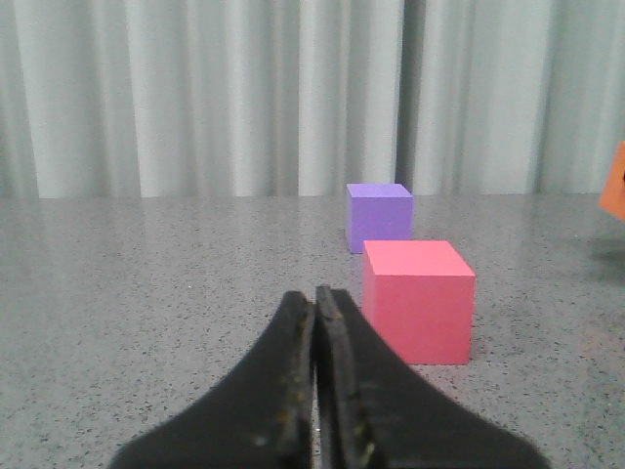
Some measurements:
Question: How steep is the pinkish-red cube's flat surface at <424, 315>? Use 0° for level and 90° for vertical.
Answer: 89 degrees.

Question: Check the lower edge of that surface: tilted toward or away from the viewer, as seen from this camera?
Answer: Away from the viewer.

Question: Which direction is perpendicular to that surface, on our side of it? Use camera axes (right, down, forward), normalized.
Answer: x=-0.02, y=0.34, z=-0.94

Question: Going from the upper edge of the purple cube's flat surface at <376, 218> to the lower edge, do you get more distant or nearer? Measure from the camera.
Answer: More distant.

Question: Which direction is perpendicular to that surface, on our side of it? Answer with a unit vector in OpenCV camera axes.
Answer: x=-0.02, y=0.34, z=-0.94

